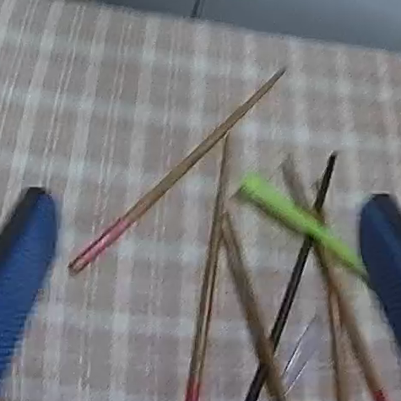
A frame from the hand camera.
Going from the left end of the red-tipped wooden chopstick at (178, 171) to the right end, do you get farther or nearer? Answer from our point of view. Farther
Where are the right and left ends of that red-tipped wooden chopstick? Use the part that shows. (284, 69) and (70, 271)
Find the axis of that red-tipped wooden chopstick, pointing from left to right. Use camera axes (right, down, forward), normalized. (0.65, -0.66, 0.38)
